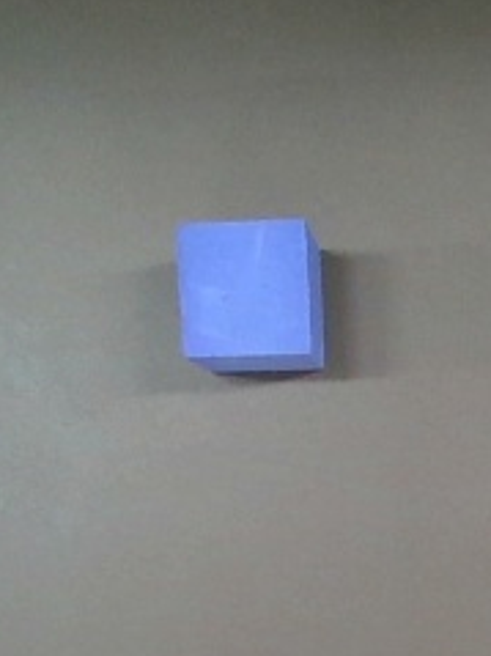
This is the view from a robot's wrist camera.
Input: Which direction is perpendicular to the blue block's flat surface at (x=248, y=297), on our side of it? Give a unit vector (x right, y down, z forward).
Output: x=-0.17, y=-0.08, z=-0.98
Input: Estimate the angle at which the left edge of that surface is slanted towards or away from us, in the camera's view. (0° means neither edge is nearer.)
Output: away from us by 10°
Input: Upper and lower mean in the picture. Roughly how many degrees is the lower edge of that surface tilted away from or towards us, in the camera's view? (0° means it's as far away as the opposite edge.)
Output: towards us by 6°
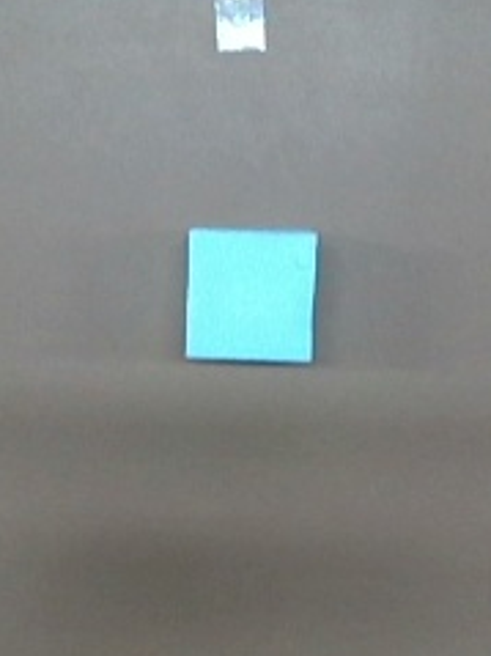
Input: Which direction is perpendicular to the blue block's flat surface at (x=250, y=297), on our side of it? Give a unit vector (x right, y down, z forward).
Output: x=-0.06, y=0.04, z=-1.00
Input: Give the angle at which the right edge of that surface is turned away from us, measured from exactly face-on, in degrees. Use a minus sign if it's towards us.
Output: -3
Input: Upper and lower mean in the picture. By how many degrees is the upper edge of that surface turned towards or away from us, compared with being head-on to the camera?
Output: towards us by 1°
